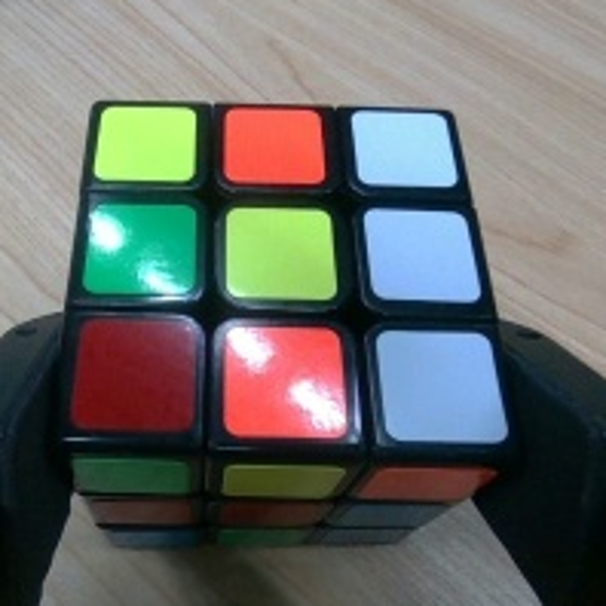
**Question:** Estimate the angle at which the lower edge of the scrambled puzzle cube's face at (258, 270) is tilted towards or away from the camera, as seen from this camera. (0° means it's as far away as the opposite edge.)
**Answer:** towards by 31°

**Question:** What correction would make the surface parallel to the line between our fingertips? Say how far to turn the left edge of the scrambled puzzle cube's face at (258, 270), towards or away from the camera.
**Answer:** 0°

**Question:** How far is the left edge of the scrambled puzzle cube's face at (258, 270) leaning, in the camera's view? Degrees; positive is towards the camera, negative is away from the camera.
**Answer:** 5

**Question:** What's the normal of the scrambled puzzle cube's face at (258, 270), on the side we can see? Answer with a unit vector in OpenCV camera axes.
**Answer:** [0.14, -0.48, -0.87]

